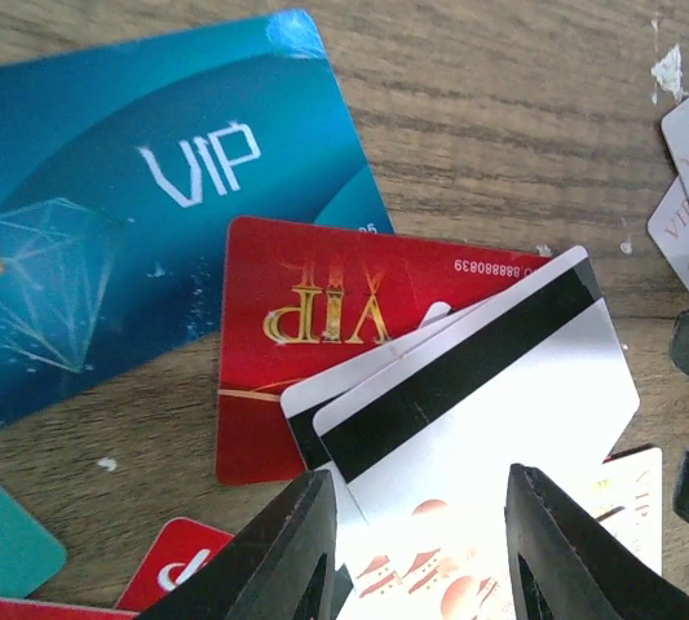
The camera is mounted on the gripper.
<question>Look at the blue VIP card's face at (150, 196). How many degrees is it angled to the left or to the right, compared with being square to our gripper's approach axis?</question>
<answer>30° right</answer>
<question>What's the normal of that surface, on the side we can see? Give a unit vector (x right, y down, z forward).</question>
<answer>[0.33, 0.03, -0.94]</answer>
